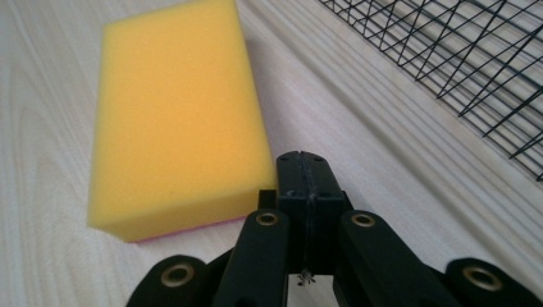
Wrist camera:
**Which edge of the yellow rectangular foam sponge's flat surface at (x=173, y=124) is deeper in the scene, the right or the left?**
left

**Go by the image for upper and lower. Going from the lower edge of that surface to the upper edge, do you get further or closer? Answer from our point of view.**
further

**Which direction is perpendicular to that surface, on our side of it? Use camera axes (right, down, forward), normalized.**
(-0.10, -0.41, -0.91)

